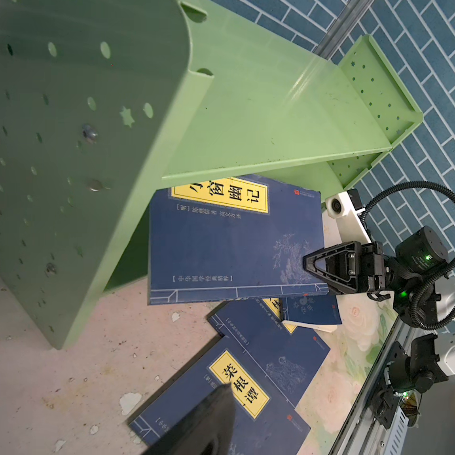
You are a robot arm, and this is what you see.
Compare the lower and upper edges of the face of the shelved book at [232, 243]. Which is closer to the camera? Lower.
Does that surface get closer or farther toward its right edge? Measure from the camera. Farther.
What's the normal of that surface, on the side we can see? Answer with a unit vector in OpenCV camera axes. [0.39, -0.27, -0.88]
